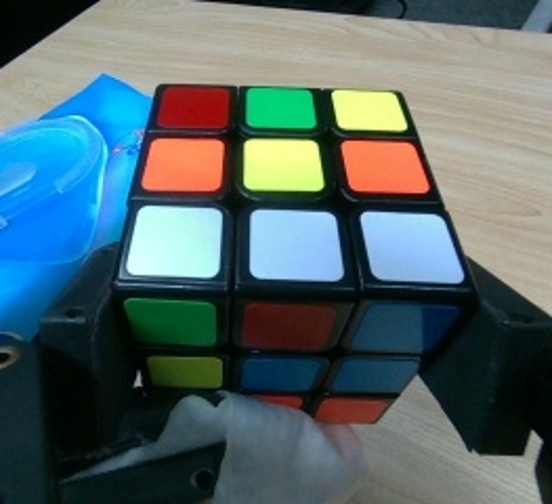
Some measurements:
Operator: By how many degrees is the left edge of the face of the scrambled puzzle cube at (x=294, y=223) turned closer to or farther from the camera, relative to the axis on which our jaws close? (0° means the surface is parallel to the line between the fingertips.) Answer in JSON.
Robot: {"direction": "closer", "degrees": 1}
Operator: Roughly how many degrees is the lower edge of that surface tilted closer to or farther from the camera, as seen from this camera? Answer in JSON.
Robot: {"direction": "closer", "degrees": 35}
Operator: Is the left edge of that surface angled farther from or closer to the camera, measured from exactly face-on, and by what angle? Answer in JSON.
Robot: {"direction": "closer", "degrees": 11}
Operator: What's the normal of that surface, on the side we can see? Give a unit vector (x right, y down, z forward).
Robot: [0.12, -0.51, -0.85]
